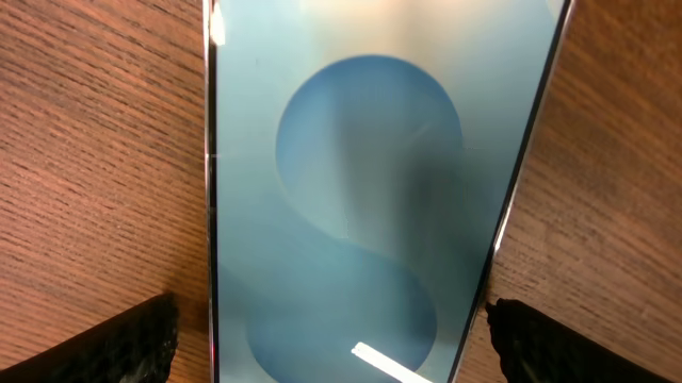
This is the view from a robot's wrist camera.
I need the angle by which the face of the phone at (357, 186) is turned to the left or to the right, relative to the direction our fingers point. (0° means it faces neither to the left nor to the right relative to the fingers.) 3° to the right
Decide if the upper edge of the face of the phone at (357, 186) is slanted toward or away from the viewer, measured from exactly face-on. toward the viewer
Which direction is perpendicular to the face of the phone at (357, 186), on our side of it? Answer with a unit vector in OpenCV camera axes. x=0.05, y=0.35, z=-0.94
